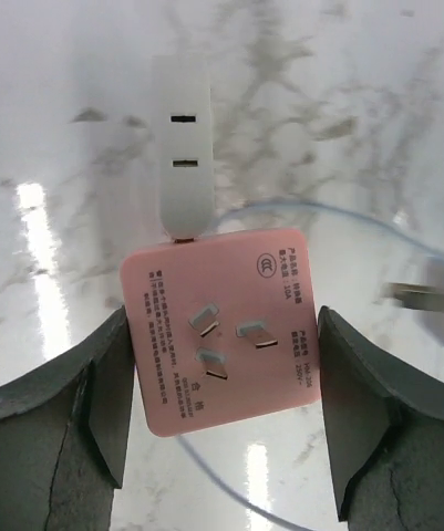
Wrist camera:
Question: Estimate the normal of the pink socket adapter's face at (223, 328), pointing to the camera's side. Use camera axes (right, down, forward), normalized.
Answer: (0.15, 0.05, -0.99)

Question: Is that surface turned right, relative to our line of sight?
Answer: Yep.

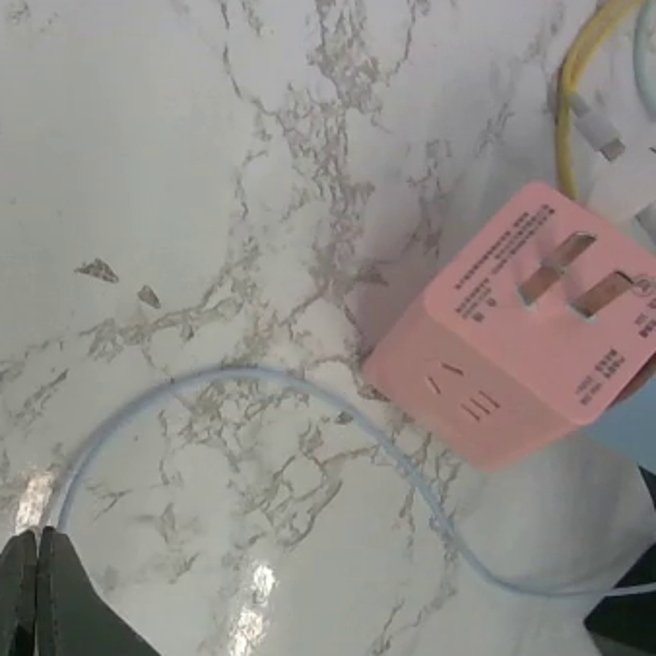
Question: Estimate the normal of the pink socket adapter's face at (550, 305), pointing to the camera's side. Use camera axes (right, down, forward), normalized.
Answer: (0.23, -0.40, -0.89)

